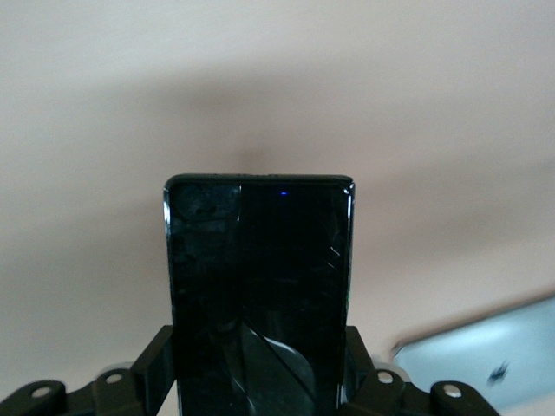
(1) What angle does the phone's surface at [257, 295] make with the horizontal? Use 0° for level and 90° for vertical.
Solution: 20°
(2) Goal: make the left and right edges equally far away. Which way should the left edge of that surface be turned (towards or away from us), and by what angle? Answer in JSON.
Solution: {"turn": "towards", "degrees": 7}
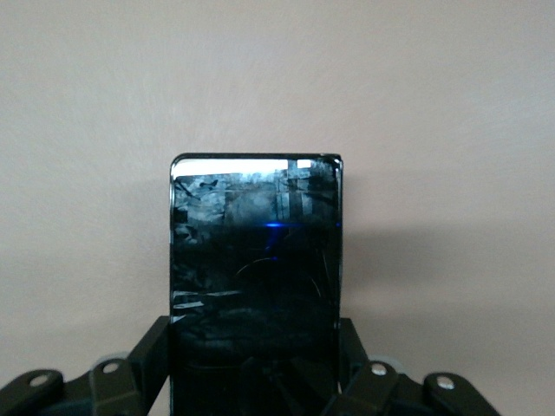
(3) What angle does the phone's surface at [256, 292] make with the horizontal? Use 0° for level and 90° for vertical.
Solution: 2°
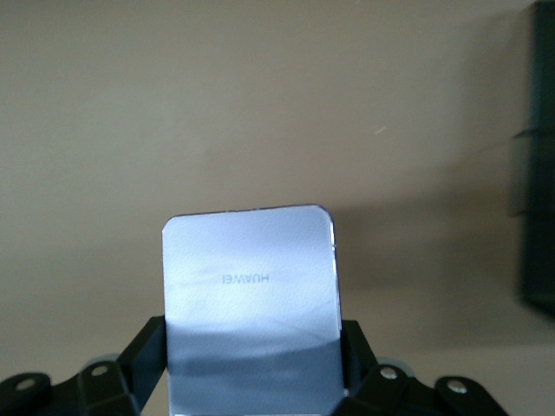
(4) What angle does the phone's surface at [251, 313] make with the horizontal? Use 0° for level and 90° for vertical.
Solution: 22°
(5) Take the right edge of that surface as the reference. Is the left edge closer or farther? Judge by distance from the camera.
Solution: farther
